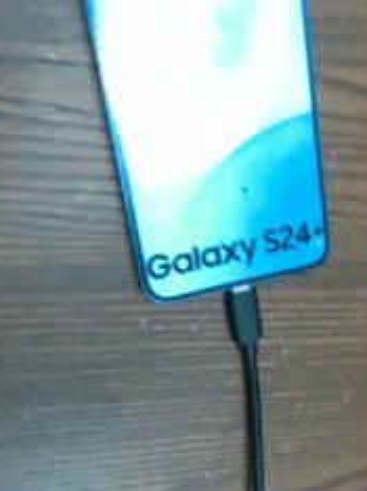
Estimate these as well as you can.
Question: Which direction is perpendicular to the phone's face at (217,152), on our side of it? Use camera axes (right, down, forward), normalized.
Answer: x=0.25, y=0.13, z=-0.96

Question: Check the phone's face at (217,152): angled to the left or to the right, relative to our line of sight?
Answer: right

